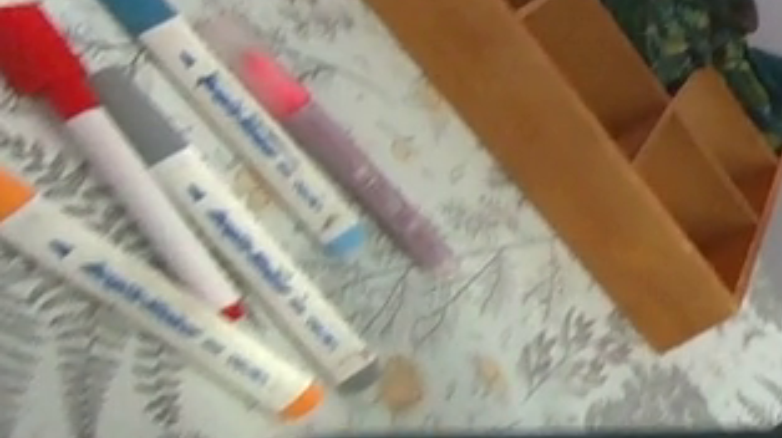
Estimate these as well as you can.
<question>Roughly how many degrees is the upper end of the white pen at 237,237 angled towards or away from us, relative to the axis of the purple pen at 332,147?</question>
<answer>Away by 2°</answer>
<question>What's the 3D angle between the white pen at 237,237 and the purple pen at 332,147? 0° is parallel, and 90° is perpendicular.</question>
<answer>5°</answer>
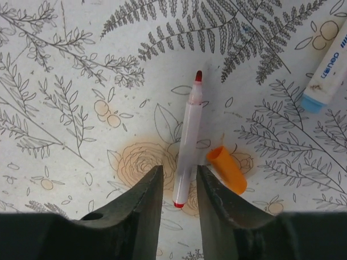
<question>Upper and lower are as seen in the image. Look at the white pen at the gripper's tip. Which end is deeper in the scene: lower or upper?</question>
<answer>Lower</answer>
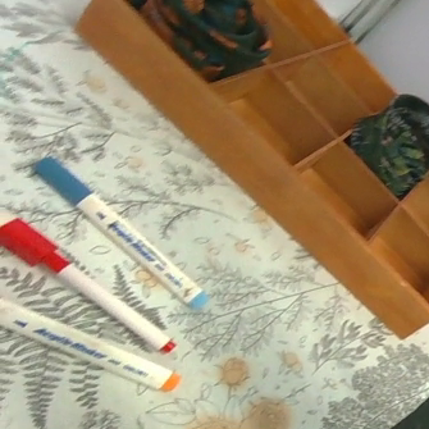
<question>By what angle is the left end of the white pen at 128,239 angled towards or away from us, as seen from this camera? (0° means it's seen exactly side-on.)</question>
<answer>Away by 11°</answer>
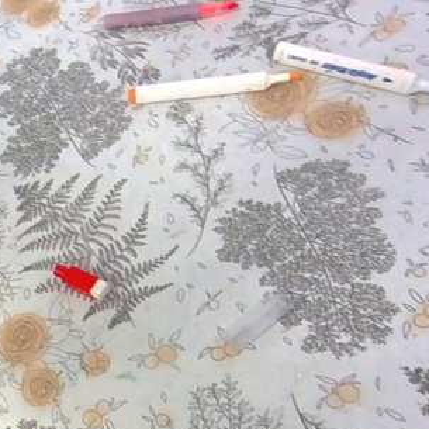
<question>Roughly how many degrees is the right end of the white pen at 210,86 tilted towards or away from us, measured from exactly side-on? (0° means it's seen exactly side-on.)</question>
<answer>Towards by 13°</answer>
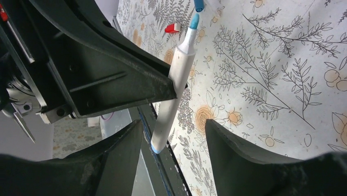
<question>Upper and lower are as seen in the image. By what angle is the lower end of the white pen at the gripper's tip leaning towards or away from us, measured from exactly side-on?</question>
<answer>Away by 34°</answer>
